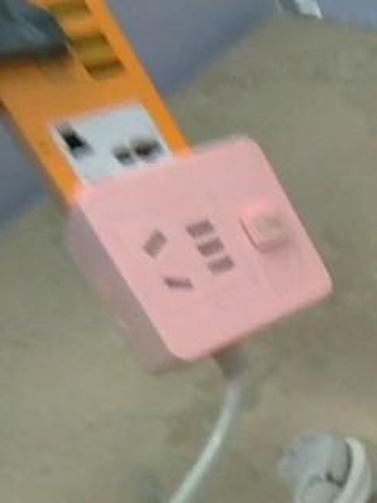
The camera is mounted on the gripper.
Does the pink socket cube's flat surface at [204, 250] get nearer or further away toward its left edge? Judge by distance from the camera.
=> nearer
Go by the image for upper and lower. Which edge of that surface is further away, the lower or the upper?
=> the upper edge
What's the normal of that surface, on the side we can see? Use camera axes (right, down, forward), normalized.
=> x=0.16, y=-0.22, z=-0.96
